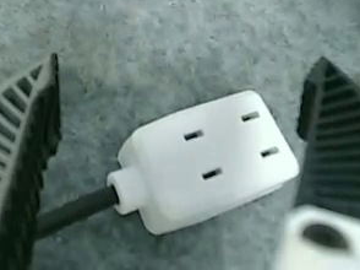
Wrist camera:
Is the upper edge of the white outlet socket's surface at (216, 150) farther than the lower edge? yes
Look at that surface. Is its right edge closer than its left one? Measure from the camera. no
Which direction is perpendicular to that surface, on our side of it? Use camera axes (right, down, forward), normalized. x=0.34, y=-0.35, z=-0.87
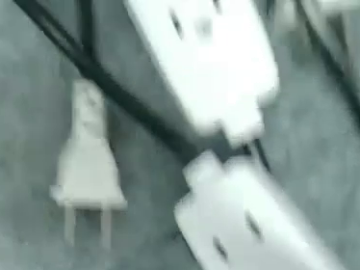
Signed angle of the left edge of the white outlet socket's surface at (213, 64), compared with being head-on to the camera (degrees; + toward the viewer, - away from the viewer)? 8
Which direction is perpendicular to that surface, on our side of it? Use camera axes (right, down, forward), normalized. x=0.08, y=0.06, z=-0.99
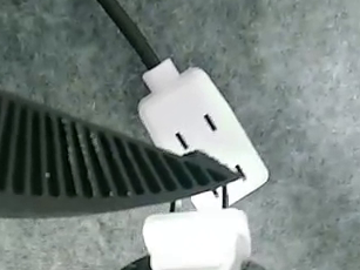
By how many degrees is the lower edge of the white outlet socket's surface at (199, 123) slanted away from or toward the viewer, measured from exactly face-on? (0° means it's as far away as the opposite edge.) 6° away
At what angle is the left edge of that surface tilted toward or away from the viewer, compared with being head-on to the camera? 5° toward
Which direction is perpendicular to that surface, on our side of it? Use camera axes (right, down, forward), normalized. x=0.05, y=0.13, z=-0.99
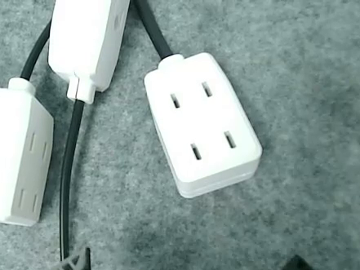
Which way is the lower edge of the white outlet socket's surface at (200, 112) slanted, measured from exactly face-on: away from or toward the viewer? toward
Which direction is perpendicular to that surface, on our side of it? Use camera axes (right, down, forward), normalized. x=-0.05, y=-0.46, z=-0.89
